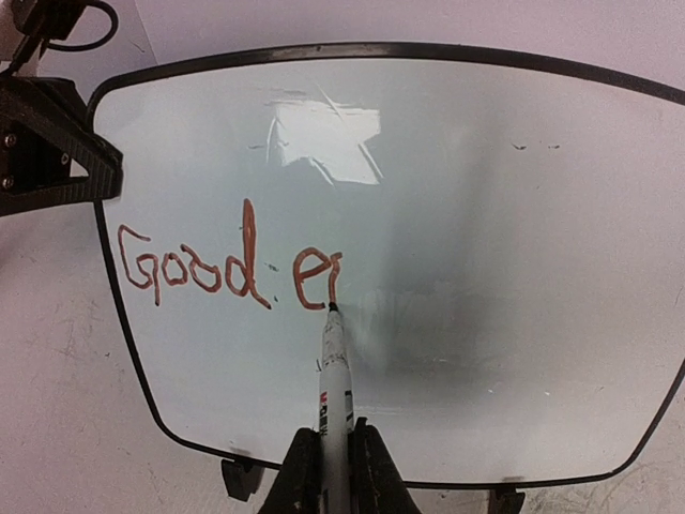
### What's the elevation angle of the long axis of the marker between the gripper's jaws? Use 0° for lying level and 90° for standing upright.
29 degrees.

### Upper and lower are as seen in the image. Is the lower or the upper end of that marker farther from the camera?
Upper.

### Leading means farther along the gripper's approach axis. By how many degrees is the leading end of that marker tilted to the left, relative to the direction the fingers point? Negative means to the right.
1

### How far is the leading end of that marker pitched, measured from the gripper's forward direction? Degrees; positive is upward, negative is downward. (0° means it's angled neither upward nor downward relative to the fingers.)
-3

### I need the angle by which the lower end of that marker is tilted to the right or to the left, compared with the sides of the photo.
Right by 1 degree.

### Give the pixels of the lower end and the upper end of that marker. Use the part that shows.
(x=337, y=513) and (x=333, y=303)

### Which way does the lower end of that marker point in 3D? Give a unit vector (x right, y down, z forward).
x=0.03, y=0.39, z=-0.92

